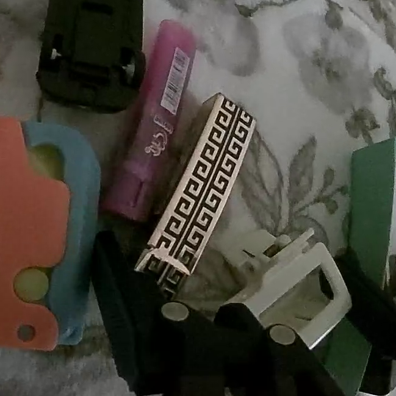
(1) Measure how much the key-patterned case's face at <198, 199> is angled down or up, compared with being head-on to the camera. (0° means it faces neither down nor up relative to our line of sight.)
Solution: 6° up
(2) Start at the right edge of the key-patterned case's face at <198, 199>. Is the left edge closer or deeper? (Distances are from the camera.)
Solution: Closer
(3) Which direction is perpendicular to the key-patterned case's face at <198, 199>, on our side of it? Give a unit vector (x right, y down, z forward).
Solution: x=0.49, y=-0.10, z=-0.87
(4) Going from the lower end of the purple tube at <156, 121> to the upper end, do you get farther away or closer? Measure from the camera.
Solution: Farther away
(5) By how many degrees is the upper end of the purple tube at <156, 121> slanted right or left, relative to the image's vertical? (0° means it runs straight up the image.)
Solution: 14° right
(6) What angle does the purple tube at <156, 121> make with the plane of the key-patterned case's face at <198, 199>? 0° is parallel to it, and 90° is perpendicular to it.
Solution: 1°
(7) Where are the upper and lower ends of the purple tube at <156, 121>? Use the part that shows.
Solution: <177, 20> and <128, 221>
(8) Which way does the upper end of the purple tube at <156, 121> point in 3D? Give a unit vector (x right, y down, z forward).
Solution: x=0.23, y=-0.95, z=0.21
